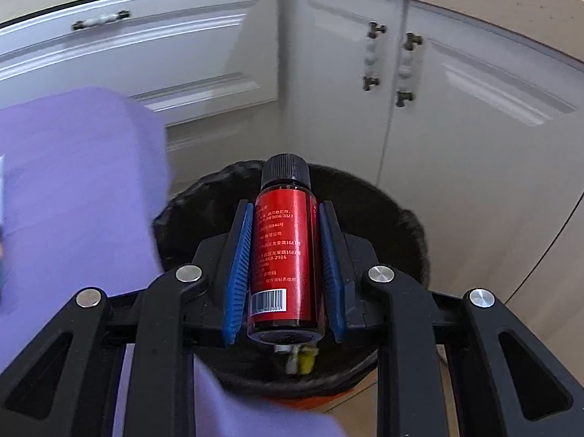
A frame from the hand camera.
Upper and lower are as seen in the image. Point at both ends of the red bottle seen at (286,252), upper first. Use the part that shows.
(286,153) and (286,350)
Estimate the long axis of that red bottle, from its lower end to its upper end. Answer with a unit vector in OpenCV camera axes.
x=-0.01, y=-0.86, z=0.51
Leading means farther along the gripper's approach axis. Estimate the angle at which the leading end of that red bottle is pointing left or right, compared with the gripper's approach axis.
0 degrees.
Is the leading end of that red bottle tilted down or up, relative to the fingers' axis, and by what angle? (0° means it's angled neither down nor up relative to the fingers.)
Up by 29 degrees.
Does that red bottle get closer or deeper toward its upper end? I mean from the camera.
Deeper.
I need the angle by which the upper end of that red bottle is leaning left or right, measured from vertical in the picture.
0 degrees.
